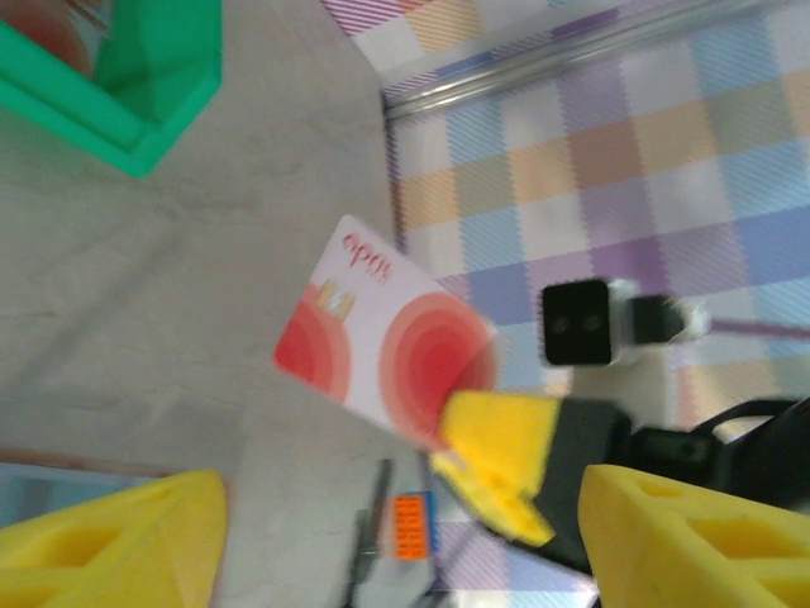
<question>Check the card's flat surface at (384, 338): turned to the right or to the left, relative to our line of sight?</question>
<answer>right</answer>
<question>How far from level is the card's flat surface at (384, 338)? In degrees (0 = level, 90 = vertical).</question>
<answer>34°</answer>
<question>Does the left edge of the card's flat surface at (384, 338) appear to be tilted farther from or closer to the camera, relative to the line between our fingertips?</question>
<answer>closer</answer>
